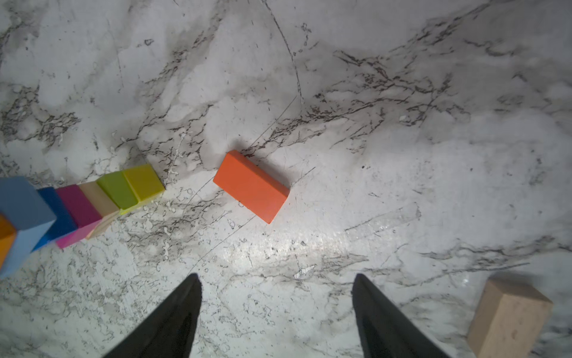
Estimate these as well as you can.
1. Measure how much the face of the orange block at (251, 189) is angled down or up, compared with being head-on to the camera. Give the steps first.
Normal (right, down, forward): [-0.18, 0.26, -0.95]
Result: down by 19 degrees
